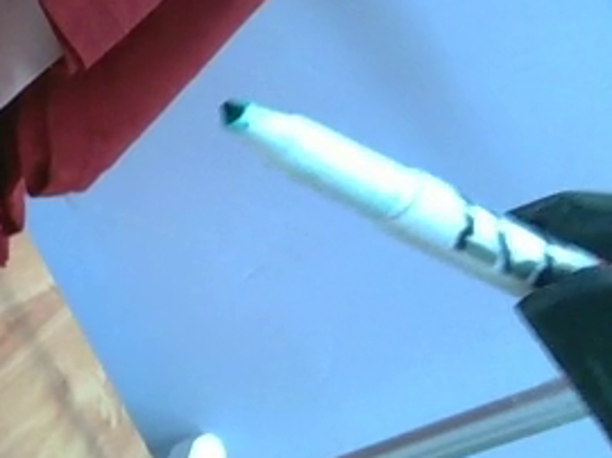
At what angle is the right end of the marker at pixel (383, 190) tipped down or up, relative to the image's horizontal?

Down by 27°

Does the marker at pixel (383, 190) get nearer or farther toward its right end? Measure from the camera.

Farther

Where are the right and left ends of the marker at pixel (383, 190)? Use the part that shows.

(574, 287) and (221, 107)

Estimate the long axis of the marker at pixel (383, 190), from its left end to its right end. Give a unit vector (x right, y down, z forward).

x=0.70, y=0.42, z=0.58

